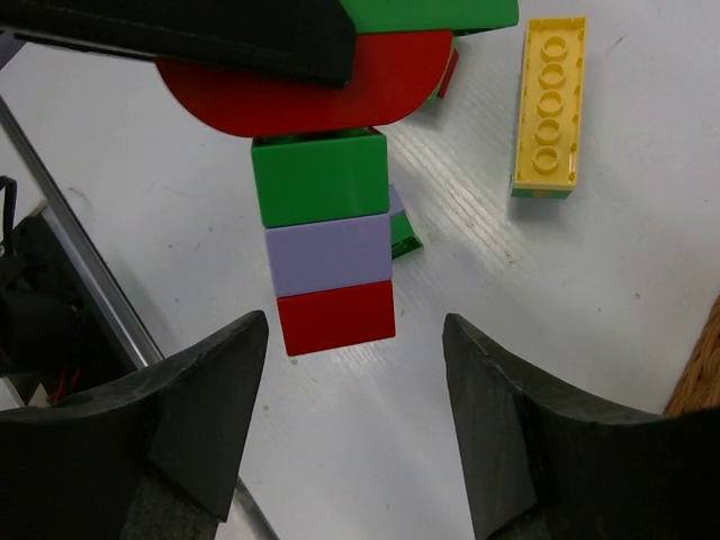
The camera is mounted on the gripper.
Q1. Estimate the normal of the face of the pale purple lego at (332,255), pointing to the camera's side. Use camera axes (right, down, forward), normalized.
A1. [0.16, 0.41, -0.90]

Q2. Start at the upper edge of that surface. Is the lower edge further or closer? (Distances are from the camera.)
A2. Further

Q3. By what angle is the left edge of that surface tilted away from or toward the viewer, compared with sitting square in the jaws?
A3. Toward the viewer by 11°

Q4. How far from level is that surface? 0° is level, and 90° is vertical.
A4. 39°

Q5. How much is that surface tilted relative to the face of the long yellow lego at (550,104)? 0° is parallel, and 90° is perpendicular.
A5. 40°

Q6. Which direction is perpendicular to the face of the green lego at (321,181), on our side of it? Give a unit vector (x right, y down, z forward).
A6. [0.17, 0.44, -0.88]

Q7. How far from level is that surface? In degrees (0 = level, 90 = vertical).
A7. 41°

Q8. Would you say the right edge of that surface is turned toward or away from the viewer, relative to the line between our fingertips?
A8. Away from the viewer

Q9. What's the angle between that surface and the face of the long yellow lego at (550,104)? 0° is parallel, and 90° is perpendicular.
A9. 41°

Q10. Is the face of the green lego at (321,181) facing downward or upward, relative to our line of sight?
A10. Downward

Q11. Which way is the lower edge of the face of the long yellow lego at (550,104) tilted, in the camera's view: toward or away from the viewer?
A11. Toward the viewer

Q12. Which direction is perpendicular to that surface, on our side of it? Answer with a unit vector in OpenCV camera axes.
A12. [-0.31, -0.08, -0.95]

